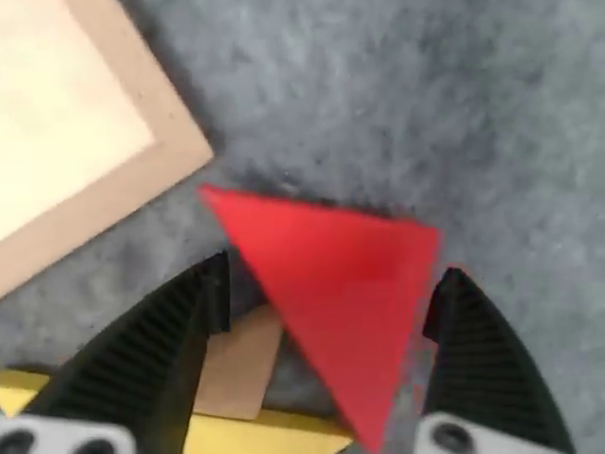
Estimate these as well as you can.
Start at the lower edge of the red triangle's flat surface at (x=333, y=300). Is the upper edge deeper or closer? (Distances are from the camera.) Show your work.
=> Normal (right, down, forward): (0.35, 0.23, -0.91)
Result: closer
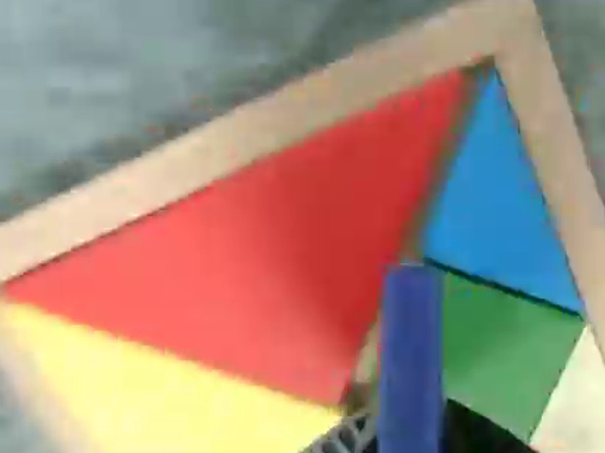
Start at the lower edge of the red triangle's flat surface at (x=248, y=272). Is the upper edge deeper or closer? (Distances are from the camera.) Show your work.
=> Normal (right, down, forward): (-0.26, 0.25, -0.93)
Result: closer
